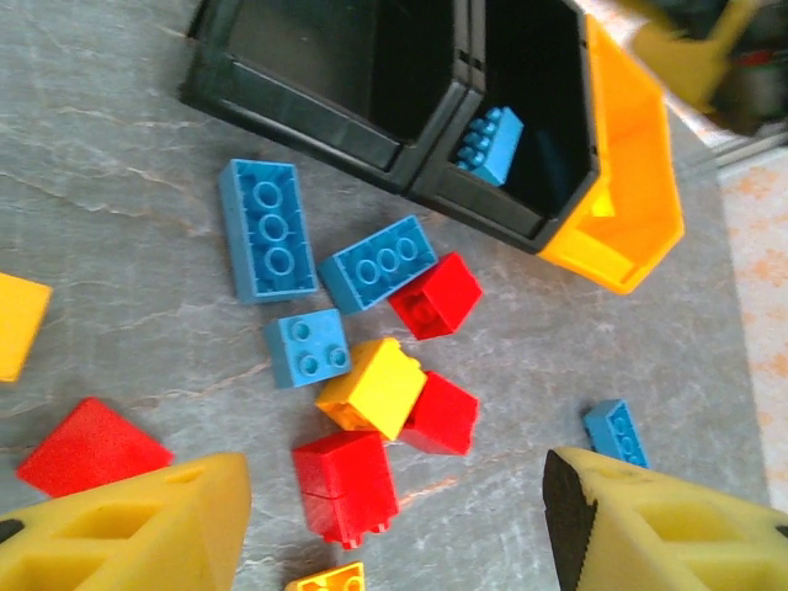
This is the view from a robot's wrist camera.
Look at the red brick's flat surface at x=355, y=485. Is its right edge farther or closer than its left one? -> farther
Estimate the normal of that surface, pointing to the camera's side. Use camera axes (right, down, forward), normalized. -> (0.60, -0.23, -0.77)
